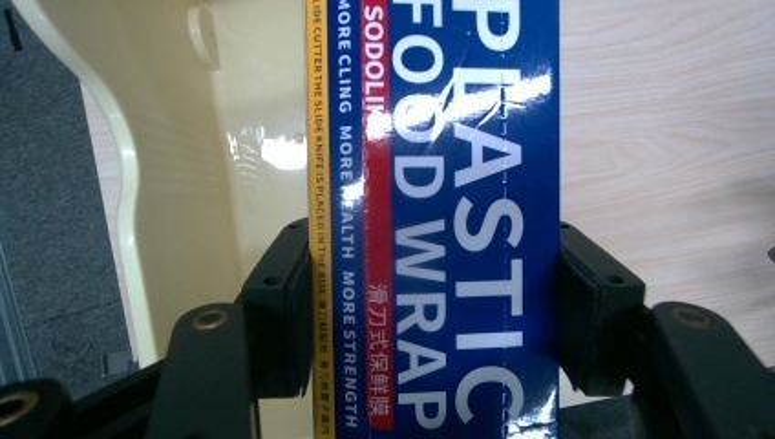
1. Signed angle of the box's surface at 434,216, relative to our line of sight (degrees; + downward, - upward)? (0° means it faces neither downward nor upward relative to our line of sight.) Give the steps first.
Normal (right, down, forward): (0.04, 0.02, -1.00)
Result: 1
